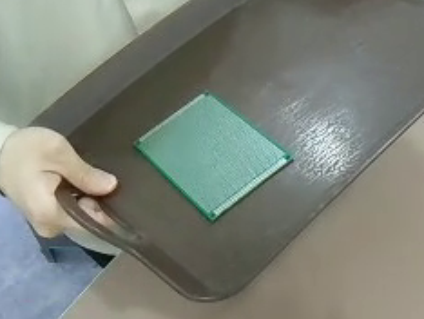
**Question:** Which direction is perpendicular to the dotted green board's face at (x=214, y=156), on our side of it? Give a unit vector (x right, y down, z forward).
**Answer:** (-0.26, -0.63, -0.73)

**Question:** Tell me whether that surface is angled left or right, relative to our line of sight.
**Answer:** Left

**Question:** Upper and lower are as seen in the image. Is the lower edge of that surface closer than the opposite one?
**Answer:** Yes

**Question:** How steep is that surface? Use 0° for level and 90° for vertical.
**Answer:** 4°

